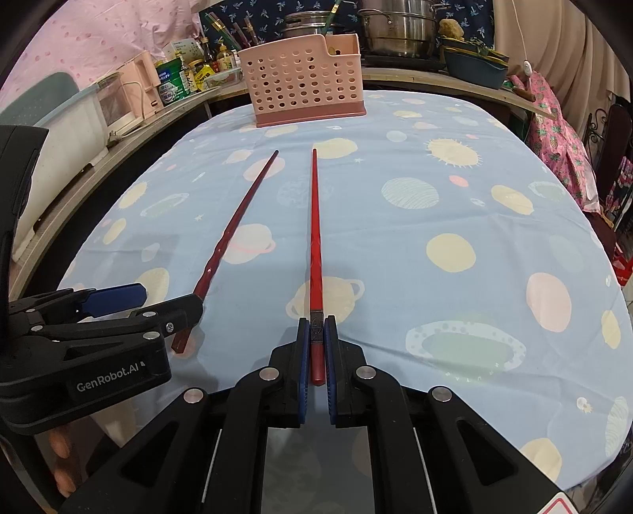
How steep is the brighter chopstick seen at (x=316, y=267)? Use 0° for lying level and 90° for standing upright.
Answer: 2°
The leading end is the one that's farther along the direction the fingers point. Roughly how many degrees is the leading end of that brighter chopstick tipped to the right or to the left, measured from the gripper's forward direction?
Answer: 1° left
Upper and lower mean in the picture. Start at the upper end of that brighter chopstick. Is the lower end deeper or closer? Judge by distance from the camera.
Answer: closer
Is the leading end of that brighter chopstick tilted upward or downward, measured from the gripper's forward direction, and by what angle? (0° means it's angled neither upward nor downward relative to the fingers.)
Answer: 35° up
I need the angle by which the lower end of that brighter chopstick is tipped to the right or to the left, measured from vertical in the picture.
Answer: 1° right
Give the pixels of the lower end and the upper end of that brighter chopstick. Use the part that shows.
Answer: (x=318, y=386) and (x=313, y=148)
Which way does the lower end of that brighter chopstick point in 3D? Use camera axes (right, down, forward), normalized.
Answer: [0.02, 0.73, -0.68]
